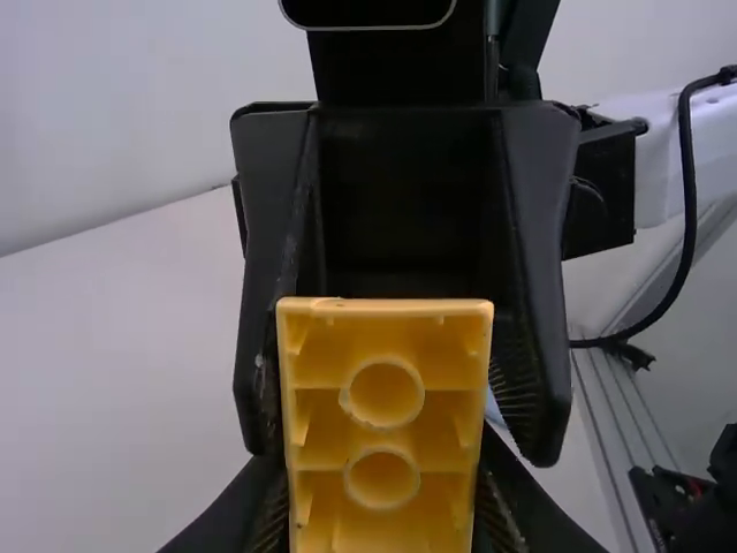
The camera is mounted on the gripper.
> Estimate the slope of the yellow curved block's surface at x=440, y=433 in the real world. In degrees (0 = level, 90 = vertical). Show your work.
Normal (right, down, forward): (0.00, 0.20, -0.98)
Up: (0.43, -0.80, -0.42)
Result: 76°
